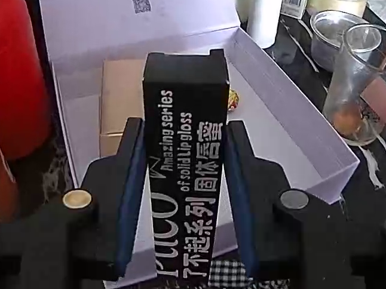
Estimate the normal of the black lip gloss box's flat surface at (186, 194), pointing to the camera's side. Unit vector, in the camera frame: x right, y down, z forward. [0.01, 0.65, -0.76]
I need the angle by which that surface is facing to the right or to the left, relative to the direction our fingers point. Left by 2 degrees.
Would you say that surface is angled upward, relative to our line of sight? Nope.
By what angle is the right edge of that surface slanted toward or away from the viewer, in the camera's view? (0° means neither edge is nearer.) Toward by 1 degree.
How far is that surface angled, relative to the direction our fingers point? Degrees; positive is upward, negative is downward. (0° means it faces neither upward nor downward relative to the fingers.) -8
